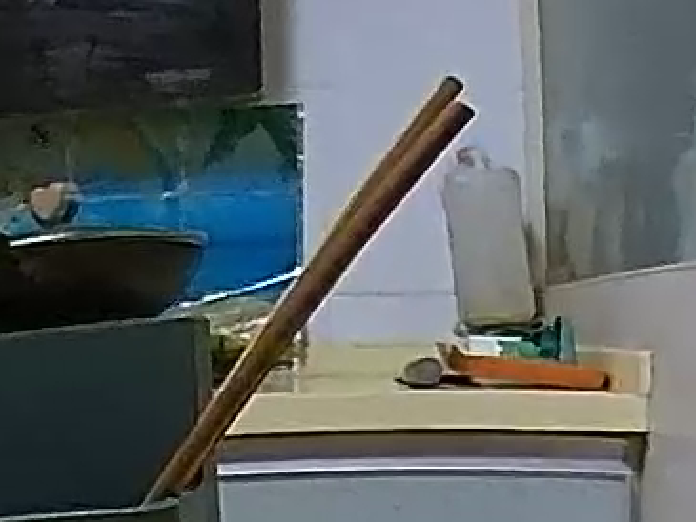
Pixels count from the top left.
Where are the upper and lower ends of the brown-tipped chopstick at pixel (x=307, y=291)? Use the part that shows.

(x=467, y=87) and (x=158, y=508)

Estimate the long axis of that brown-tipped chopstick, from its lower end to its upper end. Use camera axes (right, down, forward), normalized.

(0.53, -0.78, 0.34)

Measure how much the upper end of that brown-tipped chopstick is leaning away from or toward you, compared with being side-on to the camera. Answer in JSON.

{"direction": "away", "degrees": 19}

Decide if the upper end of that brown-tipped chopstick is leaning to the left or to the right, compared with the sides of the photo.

right

